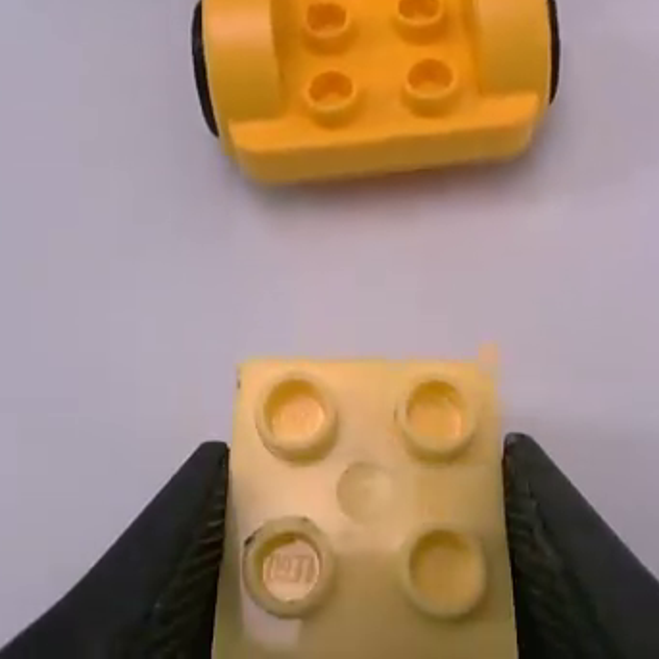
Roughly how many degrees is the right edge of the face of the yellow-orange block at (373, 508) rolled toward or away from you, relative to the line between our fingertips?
0°

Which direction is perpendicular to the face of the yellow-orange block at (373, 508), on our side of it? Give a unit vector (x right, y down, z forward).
[-0.04, -0.34, -0.94]

